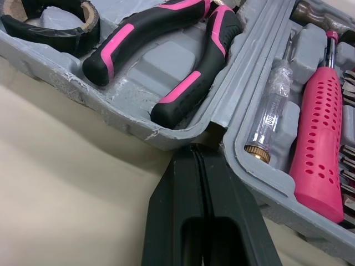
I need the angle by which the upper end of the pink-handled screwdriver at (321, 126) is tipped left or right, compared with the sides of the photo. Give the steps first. Ends: upper (330, 30); lower (311, 217)
Result: 6° right
